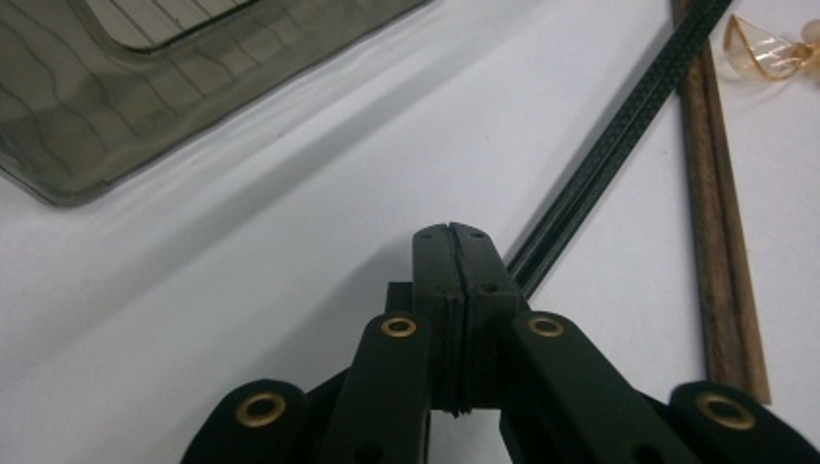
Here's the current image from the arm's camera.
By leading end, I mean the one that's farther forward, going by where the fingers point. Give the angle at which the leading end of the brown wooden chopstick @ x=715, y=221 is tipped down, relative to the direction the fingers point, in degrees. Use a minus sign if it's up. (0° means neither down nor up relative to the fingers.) -47
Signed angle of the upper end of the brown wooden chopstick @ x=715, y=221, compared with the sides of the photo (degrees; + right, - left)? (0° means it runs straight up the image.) -8
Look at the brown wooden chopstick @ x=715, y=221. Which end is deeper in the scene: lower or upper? upper
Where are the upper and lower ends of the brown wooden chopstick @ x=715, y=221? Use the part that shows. x=690, y=50 and x=741, y=400
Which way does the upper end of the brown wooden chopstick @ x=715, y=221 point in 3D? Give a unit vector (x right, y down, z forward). (0.19, -0.89, 0.43)
